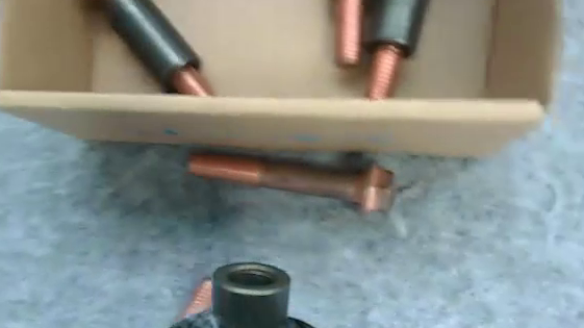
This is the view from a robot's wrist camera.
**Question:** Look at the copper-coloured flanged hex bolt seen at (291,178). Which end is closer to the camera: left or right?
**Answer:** right

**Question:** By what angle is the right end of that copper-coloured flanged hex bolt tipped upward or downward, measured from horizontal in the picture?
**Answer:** 9 degrees down

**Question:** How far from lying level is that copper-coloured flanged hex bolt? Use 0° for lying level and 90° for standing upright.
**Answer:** 4 degrees

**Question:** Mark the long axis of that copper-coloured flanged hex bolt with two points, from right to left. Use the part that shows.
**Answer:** (394,194) and (188,162)

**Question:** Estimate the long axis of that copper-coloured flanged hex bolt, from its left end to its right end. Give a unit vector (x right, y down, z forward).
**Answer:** x=0.97, y=0.14, z=-0.21

